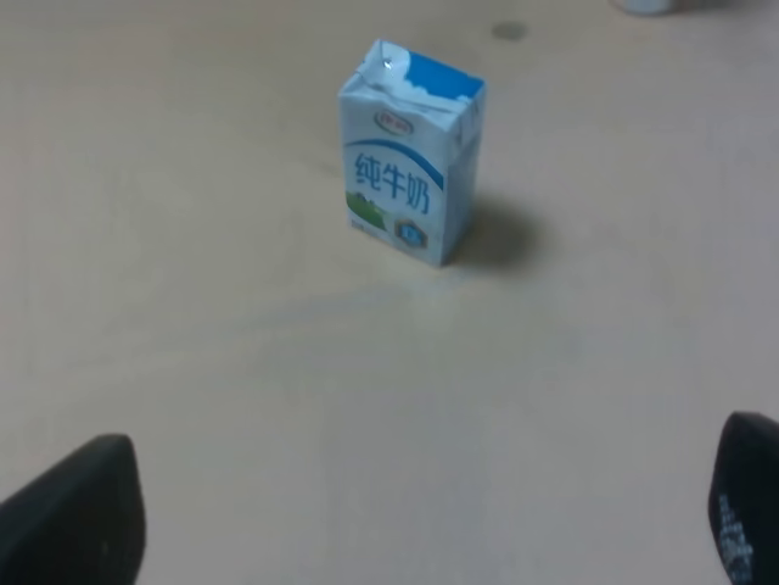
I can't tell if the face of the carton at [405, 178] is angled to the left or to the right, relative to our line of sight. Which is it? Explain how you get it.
Normal (right, down, forward): x=-0.50, y=0.71, z=-0.49
Result: To the left
